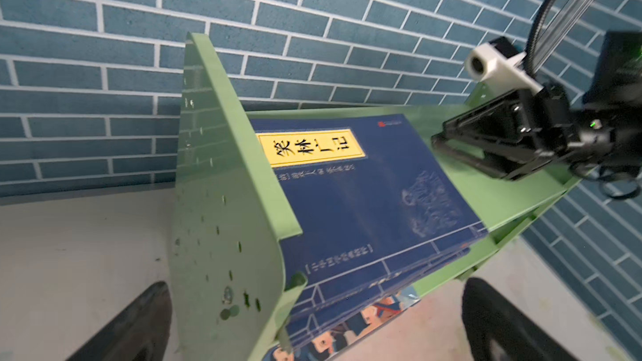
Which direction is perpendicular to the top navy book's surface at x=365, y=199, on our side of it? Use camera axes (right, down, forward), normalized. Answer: [0.34, -0.56, -0.76]
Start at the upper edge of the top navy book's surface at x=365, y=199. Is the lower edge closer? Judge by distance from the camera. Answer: yes
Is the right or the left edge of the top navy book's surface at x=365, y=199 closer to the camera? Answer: left
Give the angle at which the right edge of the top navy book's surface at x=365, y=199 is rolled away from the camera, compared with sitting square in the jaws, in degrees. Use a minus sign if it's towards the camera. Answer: 19
